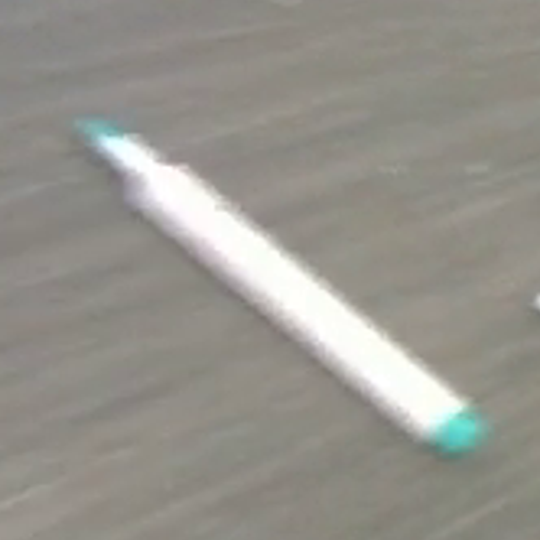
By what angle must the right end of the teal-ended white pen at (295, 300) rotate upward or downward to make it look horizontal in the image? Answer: turn it up by 40°
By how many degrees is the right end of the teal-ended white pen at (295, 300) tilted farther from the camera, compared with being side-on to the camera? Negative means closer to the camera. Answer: -24
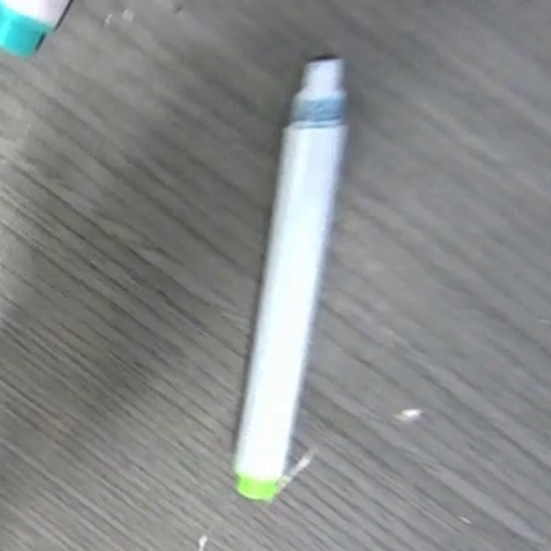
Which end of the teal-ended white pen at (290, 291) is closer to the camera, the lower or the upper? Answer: upper
